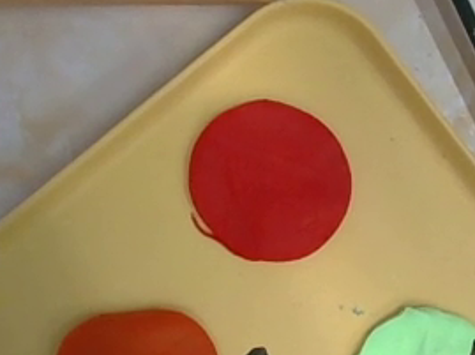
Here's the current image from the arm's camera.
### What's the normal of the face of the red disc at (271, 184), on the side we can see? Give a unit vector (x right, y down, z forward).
[0.06, 0.00, -1.00]

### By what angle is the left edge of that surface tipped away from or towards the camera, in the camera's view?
6 degrees towards the camera

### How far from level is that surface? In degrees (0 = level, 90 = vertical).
1 degree

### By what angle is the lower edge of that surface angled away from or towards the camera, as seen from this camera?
0 degrees

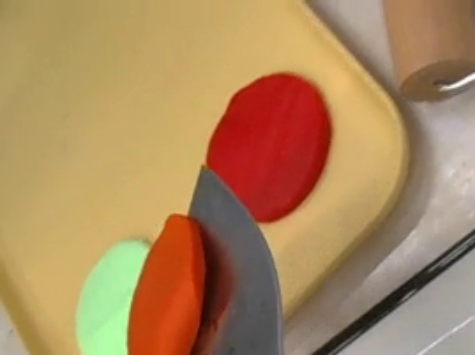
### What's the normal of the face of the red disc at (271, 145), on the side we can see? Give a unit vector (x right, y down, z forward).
[-0.60, -0.24, -0.76]

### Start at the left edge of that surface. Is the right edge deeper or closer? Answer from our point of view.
closer

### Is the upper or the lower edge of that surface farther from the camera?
the upper edge

